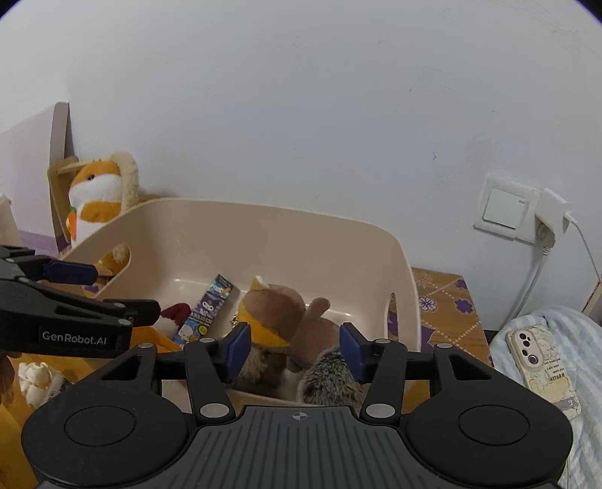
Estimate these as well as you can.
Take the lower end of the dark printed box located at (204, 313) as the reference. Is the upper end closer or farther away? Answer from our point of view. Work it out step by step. Ends: upper (227, 280); lower (182, 345)
Axis, lower to upper (right, down, forward): x=0.22, y=-0.47, z=0.86
Result: farther away
